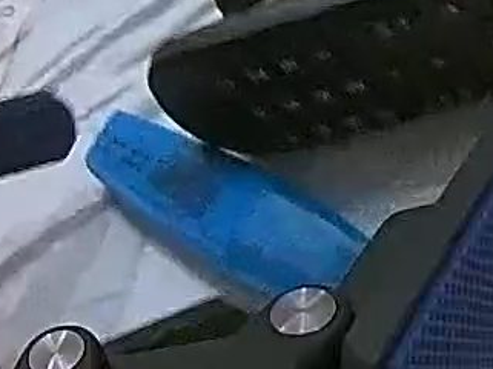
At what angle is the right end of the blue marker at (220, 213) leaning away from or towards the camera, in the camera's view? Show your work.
Ends: right (354, 277); left (91, 140)
Axis, left to right (right, down, forward): [0.62, 0.25, -0.74]
Result: 50° towards the camera
